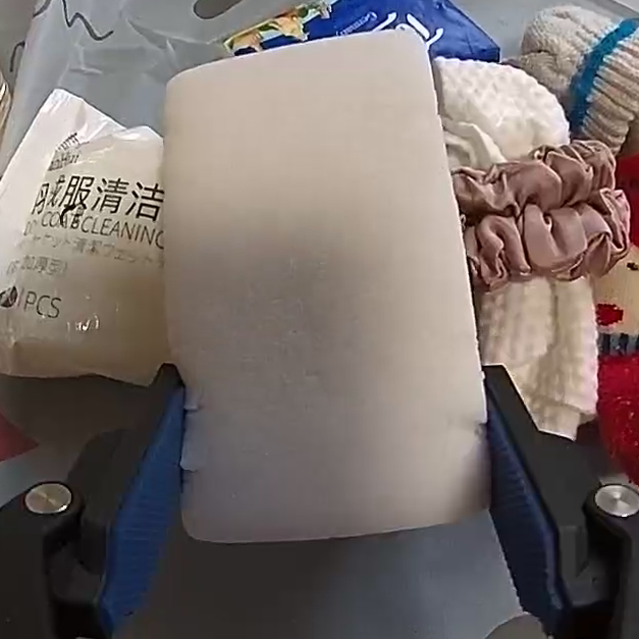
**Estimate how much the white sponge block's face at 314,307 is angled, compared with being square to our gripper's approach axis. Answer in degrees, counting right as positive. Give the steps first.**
Normal (right, down, forward): x=-0.10, y=-0.12, z=-0.99
Fingers: x=0.01, y=-0.42, z=0.91
Result: -6

